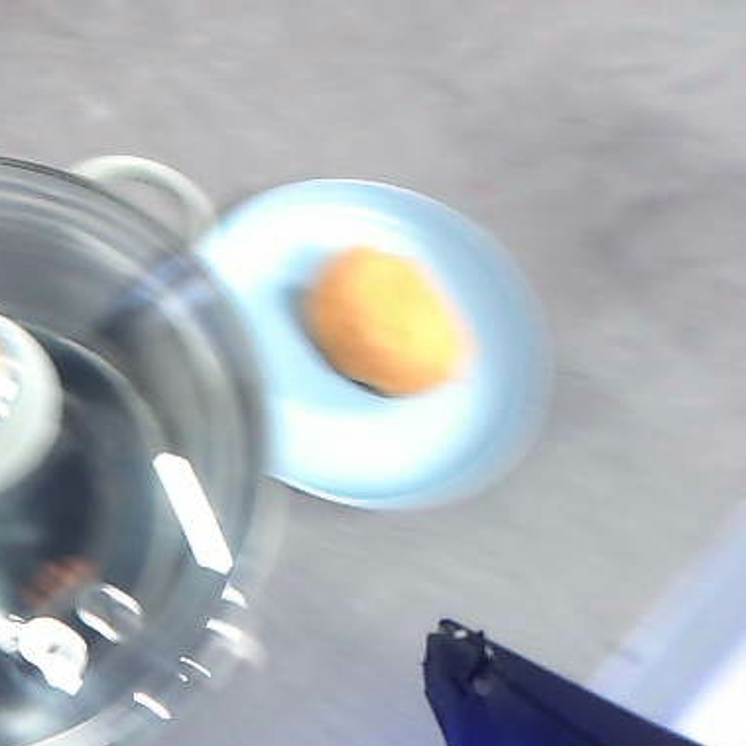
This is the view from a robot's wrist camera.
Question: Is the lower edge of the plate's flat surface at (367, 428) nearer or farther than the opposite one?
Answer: Nearer.

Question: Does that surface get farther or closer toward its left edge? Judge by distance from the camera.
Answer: Closer.

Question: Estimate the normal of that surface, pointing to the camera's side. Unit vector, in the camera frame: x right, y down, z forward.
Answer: [0.33, -0.42, -0.85]

